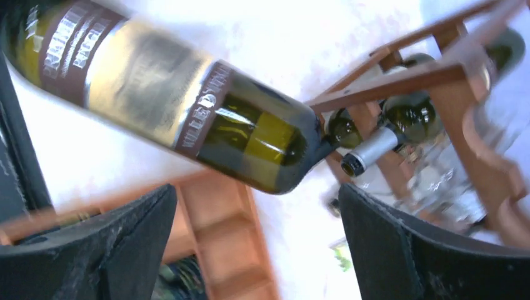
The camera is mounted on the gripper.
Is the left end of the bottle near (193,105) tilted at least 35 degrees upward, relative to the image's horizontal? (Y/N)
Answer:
N
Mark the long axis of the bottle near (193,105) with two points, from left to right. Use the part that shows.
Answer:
(6,12) and (324,170)
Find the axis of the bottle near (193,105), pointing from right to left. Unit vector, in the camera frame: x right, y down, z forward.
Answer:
x=-0.88, y=-0.43, z=-0.18
